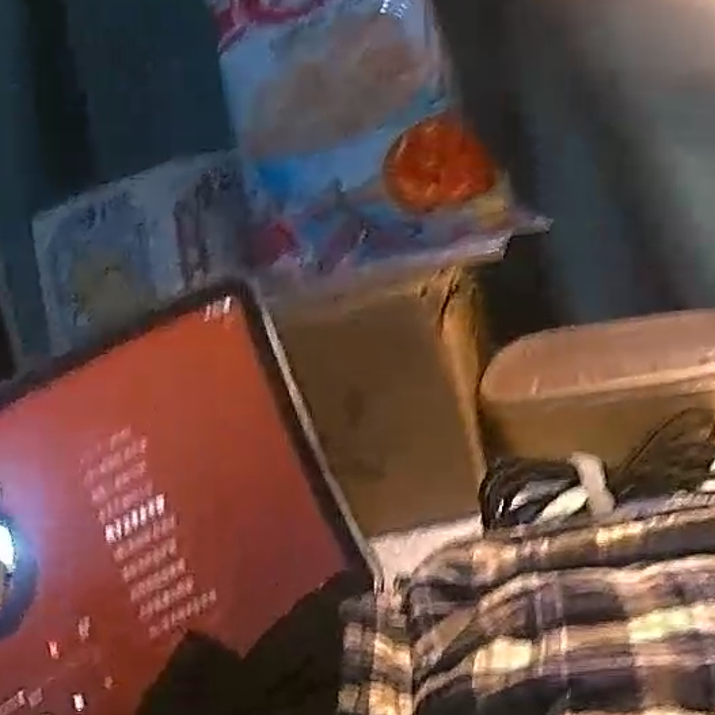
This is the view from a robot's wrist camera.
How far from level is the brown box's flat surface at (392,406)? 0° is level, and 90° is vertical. 89°.
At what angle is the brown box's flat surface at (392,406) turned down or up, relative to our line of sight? Down by 20°.
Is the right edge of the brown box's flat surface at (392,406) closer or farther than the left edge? Closer.
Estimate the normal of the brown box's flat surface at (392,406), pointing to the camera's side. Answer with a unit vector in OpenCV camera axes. [-0.20, 0.28, -0.94]
